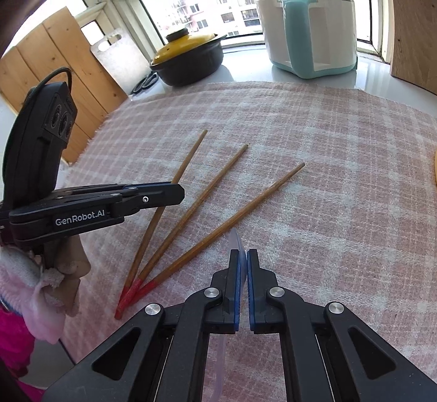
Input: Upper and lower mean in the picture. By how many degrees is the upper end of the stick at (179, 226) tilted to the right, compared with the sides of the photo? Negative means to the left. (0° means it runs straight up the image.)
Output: 38
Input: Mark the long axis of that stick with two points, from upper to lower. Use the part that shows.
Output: (247, 144) and (118, 312)
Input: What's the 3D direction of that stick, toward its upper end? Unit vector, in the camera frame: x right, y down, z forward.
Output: (0.62, -0.77, 0.16)
